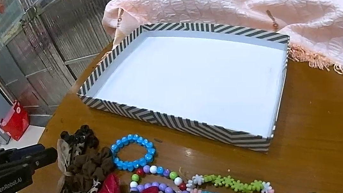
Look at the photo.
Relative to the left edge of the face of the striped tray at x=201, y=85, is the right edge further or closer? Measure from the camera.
closer
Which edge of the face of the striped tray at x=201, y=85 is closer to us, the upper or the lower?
the lower edge
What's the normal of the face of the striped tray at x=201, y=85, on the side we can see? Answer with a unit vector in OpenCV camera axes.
(-0.27, -0.67, -0.69)
